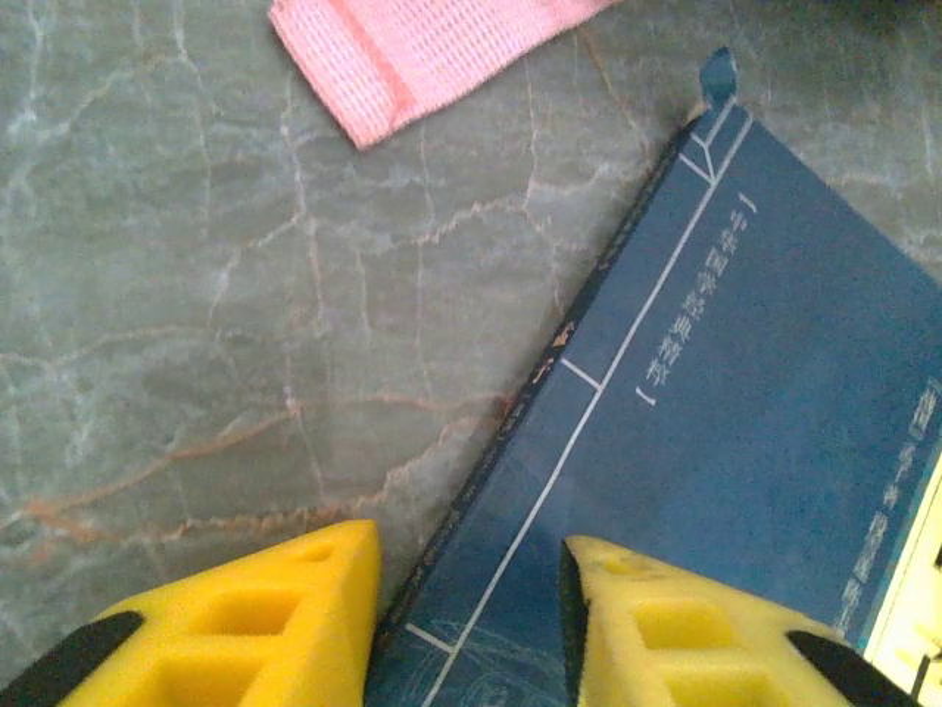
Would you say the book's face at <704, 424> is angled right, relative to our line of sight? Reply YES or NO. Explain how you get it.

Normal (right, down, forward): [0.31, -0.10, -0.95]
Result: YES

